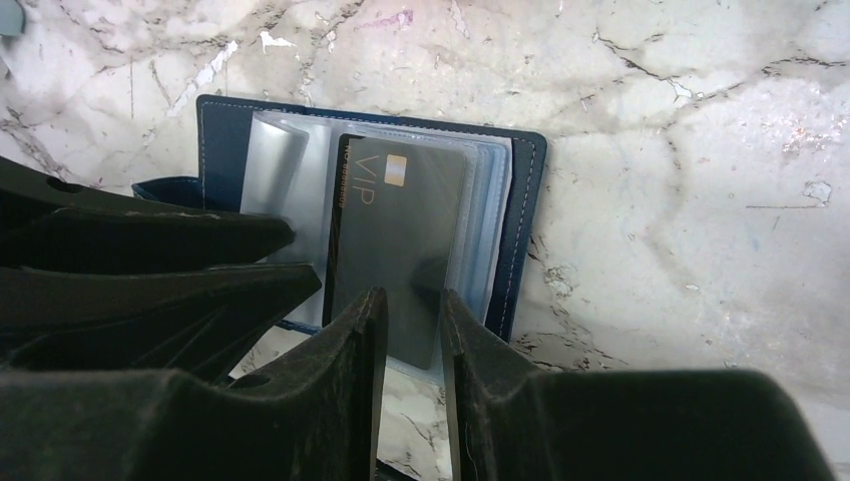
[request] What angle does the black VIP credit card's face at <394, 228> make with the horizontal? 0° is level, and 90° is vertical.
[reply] 3°
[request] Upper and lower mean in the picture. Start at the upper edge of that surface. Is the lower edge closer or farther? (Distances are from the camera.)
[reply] farther
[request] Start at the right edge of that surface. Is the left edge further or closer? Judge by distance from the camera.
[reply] further
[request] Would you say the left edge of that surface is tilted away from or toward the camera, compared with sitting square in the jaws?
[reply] away from the camera
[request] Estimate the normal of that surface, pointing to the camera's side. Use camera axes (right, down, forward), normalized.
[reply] x=-0.35, y=0.15, z=-0.92
